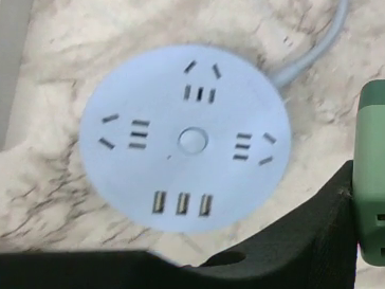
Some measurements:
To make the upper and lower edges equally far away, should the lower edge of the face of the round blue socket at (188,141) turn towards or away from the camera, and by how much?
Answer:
Turn it towards the camera by 10°.
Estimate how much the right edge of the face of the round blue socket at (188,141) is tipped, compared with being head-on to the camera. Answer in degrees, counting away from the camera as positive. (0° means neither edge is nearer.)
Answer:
-6
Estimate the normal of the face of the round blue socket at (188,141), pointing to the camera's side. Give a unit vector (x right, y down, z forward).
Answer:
(-0.10, 0.18, -0.98)
